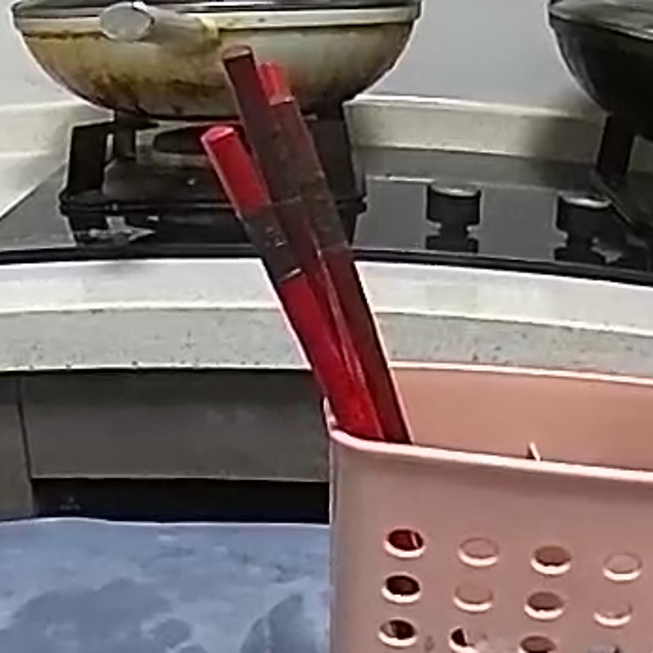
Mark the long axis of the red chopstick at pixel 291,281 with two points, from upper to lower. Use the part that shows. 212,125 and 365,440
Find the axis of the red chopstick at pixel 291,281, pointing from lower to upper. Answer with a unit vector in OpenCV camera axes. x=-0.37, y=-0.86, z=-0.35
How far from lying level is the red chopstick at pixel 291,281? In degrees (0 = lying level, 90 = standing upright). 67 degrees
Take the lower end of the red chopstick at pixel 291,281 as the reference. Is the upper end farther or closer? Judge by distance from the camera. Closer
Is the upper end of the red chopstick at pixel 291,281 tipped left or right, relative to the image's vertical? Left
